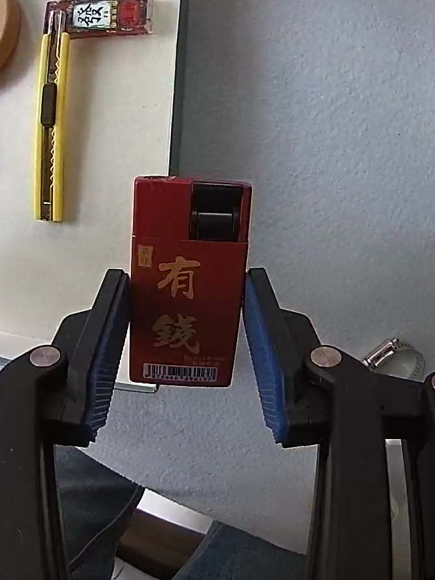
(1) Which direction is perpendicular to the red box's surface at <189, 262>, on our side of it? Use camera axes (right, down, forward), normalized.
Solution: (0.06, 0.35, -0.93)
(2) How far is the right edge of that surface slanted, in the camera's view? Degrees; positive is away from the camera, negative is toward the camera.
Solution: 0
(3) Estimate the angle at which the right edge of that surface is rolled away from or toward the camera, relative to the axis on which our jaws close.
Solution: 1 degree toward
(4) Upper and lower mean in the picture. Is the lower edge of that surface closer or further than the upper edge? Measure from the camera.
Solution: further
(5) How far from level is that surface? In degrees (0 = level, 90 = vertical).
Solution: 9 degrees
